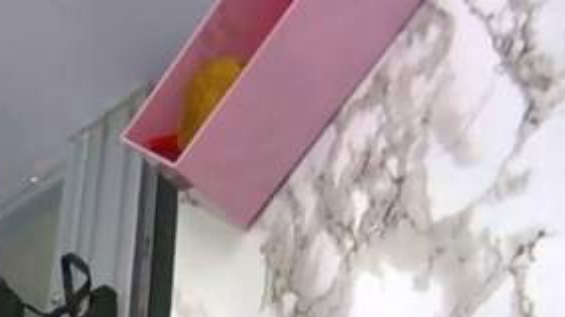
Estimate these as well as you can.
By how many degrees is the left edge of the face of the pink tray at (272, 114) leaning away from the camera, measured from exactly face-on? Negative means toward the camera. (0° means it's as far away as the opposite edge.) -39
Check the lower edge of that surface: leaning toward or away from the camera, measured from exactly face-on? Away.
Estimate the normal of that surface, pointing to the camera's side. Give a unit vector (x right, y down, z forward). (0.61, 0.32, -0.73)
